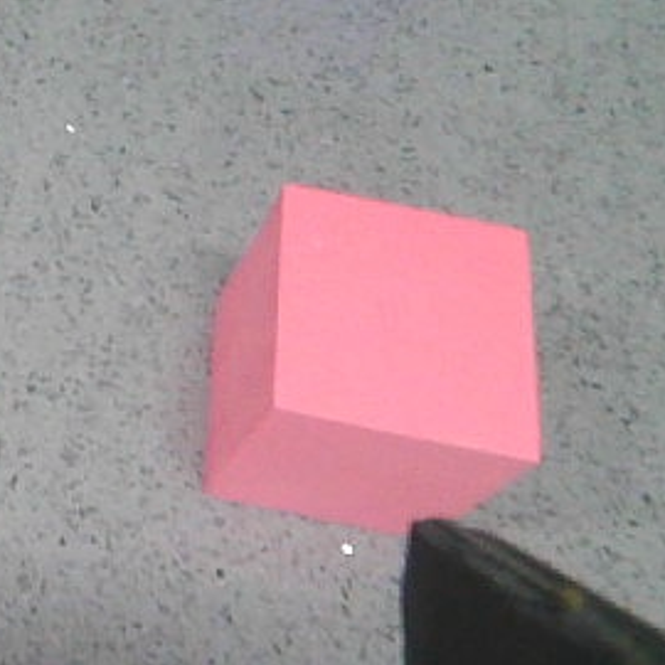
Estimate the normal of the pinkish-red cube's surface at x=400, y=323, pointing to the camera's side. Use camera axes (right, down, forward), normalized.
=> [0.34, -0.44, -0.83]
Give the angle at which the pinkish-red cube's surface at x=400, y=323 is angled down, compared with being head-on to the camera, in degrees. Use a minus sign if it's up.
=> -29
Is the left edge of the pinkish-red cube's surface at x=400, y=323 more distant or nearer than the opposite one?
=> Nearer.
